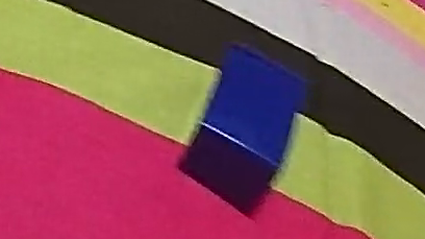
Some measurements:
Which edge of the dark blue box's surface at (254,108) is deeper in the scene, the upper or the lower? upper
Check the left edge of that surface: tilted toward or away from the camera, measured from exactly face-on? toward
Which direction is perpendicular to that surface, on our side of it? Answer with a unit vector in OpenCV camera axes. x=0.34, y=-0.62, z=-0.70
